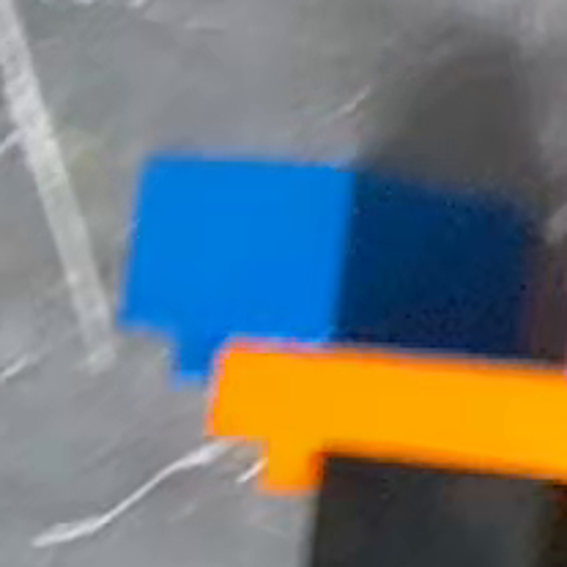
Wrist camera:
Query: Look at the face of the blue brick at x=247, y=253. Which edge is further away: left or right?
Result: The left edge
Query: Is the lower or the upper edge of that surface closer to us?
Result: The lower edge
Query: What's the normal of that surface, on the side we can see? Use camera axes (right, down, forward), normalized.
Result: (-0.68, -0.14, -0.72)
